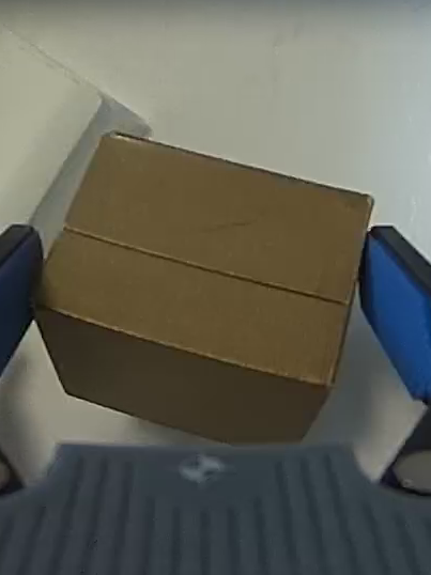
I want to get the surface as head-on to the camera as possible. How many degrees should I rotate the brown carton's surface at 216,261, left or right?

Turn it 2° right.

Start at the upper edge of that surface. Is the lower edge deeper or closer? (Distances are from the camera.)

Closer.

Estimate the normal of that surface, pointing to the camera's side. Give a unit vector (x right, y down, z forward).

[-0.03, -0.35, -0.94]

